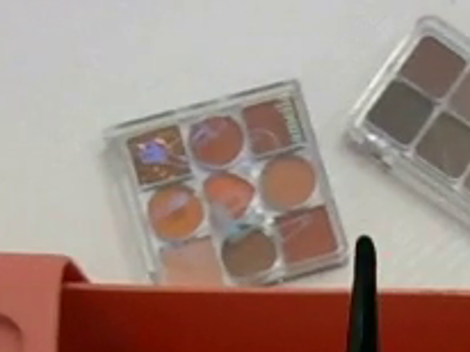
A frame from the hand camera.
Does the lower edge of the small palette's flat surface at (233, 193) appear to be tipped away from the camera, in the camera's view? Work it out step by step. Normal (right, down, forward): (-0.12, -0.43, -0.89)
Result: no
